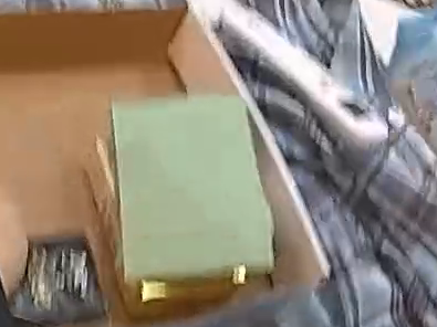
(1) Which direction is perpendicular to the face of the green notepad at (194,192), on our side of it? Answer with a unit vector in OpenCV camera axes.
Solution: (0.15, -0.50, -0.86)
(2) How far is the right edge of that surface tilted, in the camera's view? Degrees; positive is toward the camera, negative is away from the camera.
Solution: -8
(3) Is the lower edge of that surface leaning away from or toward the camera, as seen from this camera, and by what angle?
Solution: Toward by 28 degrees.
